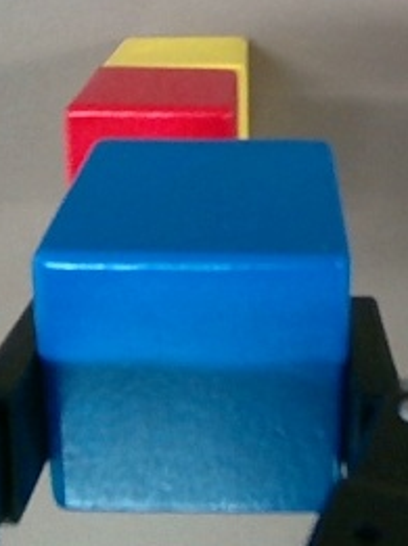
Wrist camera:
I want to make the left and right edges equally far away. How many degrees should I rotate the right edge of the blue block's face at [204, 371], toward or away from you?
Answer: Turn it 6° away from me
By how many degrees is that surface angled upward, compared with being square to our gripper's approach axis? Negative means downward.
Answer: -4
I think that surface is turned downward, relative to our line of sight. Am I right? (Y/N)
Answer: Y
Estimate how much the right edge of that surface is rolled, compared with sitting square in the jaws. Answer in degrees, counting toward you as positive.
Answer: 2
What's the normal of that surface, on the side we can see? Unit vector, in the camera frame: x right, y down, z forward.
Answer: (-0.08, 0.44, -0.89)
